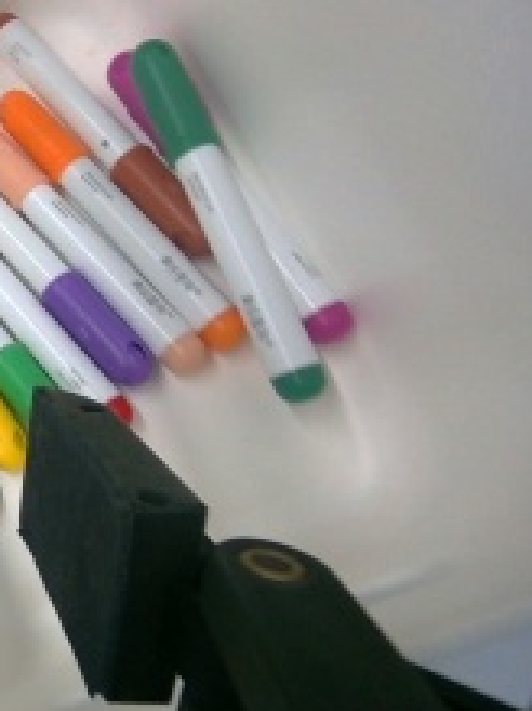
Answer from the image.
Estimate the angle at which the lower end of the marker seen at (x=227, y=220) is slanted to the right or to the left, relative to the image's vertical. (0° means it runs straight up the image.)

24 deg right.

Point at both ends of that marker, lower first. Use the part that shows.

(x=304, y=399) and (x=148, y=41)

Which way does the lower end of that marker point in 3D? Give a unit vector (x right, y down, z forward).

x=0.35, y=0.93, z=-0.07

